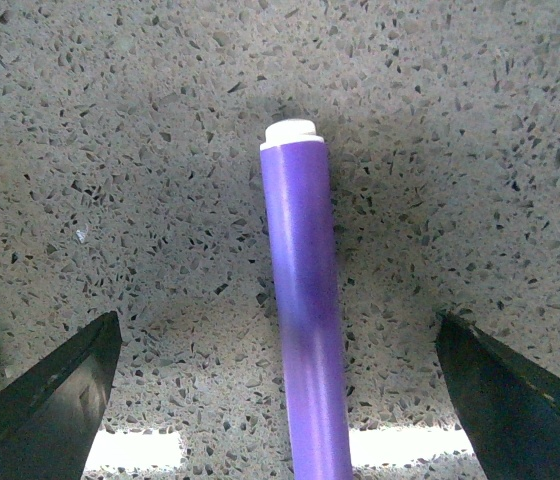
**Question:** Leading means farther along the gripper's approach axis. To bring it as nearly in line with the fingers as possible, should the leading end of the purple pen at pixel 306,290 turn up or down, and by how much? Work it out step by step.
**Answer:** Ends: upper 290,119; lower 322,479
Axis, lower to upper (right, down, forward): x=-0.10, y=-0.99, z=-0.09
Fingers: x=-0.09, y=-0.49, z=0.87
Result: Turn it 65° down

